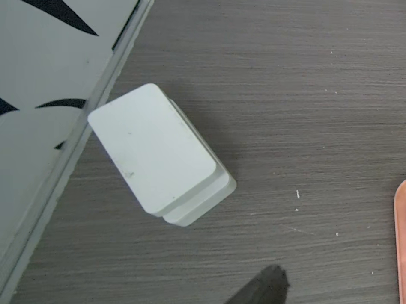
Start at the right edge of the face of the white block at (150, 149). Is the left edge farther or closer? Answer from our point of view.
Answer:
farther
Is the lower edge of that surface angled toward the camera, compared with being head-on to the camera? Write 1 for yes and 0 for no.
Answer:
1
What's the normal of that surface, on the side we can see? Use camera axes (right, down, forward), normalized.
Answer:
x=-0.39, y=-0.43, z=-0.82
